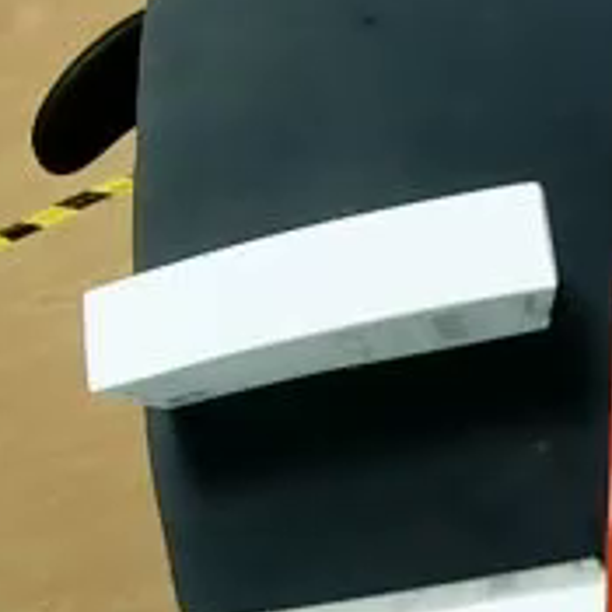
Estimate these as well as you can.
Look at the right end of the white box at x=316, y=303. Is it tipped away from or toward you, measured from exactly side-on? toward me
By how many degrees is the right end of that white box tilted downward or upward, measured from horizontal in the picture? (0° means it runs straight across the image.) 13 deg upward
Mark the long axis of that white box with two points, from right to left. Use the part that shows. x=553, y=256 and x=85, y=365
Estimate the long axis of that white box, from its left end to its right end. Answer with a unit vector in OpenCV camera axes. [0.96, -0.20, -0.20]
